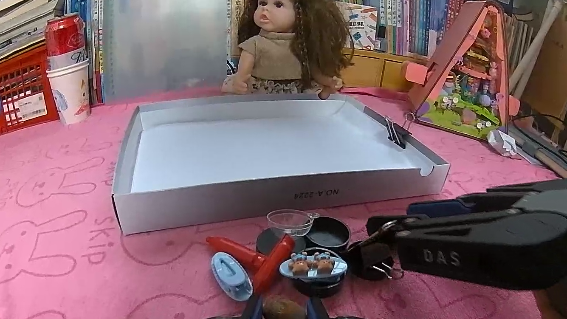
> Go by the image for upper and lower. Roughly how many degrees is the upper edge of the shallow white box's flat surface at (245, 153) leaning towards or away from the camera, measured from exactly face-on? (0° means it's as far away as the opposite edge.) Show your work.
Normal (right, down, forward): x=0.08, y=-0.88, z=-0.46
Result: Away from the camera by 63 deg.
